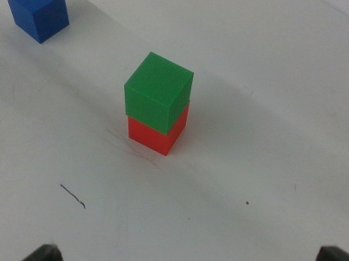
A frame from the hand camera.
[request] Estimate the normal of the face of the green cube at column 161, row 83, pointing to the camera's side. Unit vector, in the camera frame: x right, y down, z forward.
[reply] x=0.10, y=-0.45, z=-0.89
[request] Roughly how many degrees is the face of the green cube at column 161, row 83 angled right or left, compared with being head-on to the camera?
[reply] right by 5 degrees
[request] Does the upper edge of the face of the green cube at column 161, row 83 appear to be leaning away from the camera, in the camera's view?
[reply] yes
